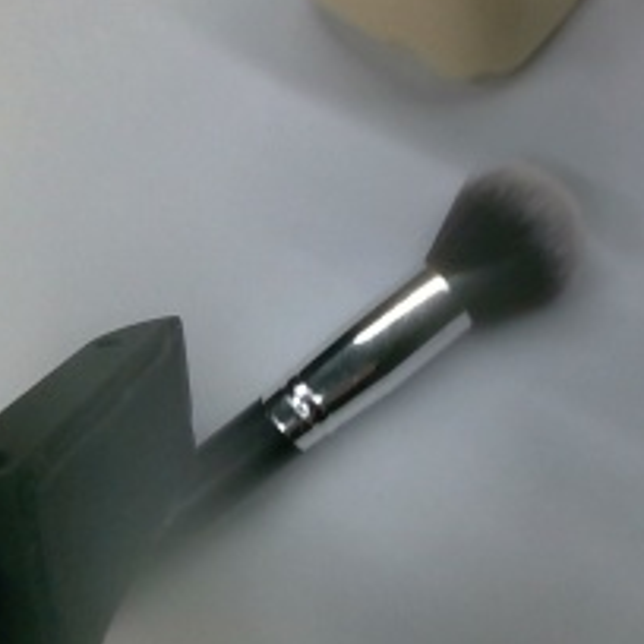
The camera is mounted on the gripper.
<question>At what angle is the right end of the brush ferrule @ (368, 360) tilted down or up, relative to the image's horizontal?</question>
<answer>39 degrees up</answer>
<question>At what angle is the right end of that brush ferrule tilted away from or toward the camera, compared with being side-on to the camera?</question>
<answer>3 degrees toward the camera</answer>
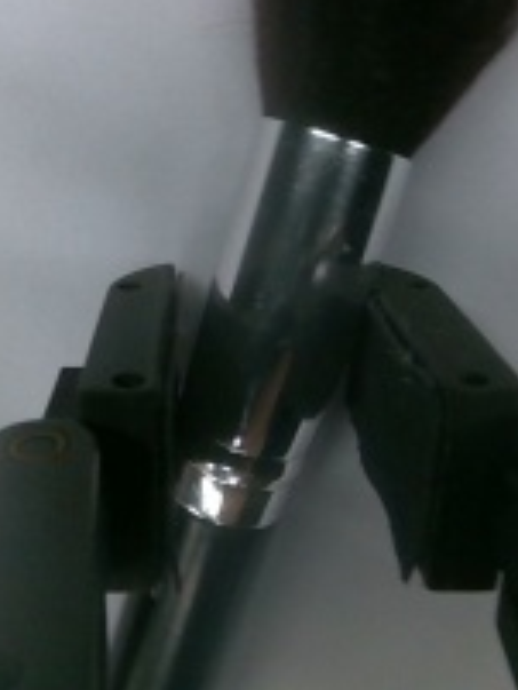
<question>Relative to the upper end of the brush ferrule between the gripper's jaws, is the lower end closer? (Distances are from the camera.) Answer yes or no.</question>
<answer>no</answer>
